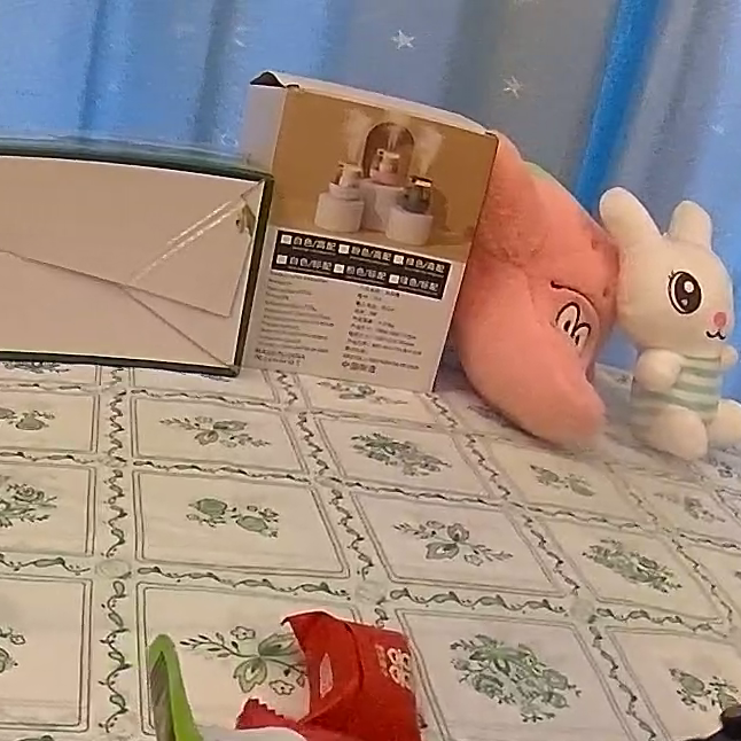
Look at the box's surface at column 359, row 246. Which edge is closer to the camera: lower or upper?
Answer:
upper
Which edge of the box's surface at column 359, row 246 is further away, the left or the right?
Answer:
right
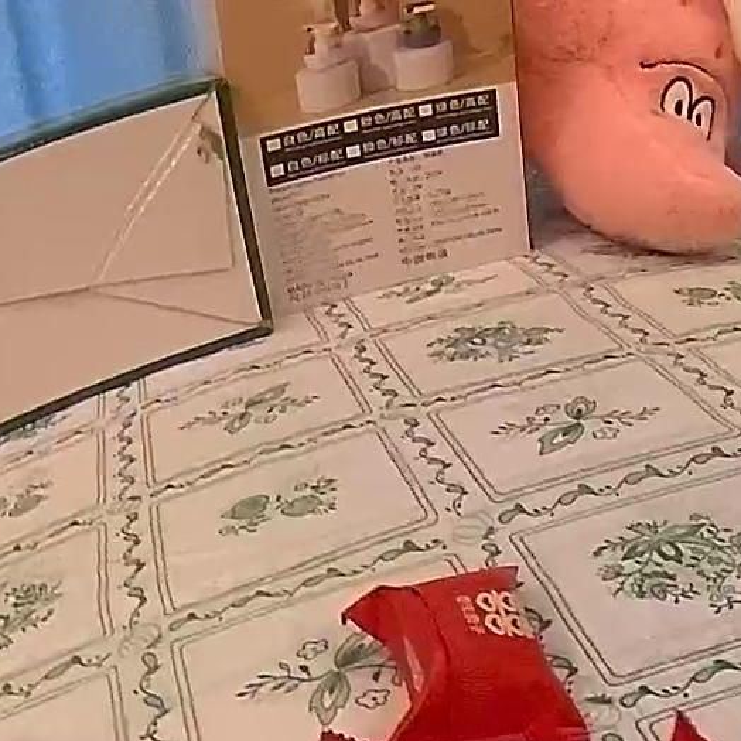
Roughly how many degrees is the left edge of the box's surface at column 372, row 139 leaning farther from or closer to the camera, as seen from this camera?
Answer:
closer by 13 degrees
